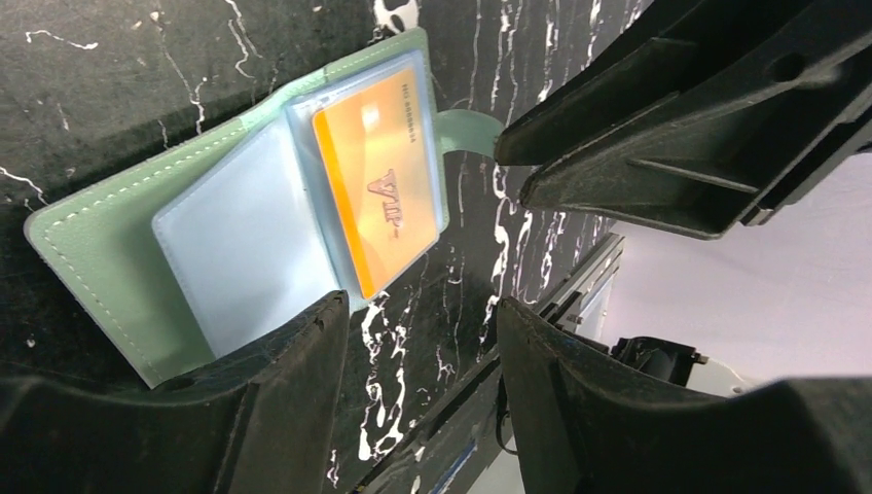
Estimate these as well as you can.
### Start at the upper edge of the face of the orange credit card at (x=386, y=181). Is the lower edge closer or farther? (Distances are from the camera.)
farther

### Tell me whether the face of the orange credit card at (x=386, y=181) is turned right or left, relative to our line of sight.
right

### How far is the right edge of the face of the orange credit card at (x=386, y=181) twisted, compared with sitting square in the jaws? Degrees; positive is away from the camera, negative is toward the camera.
53

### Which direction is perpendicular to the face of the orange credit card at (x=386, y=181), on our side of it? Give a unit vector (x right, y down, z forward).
x=0.80, y=0.29, z=-0.52

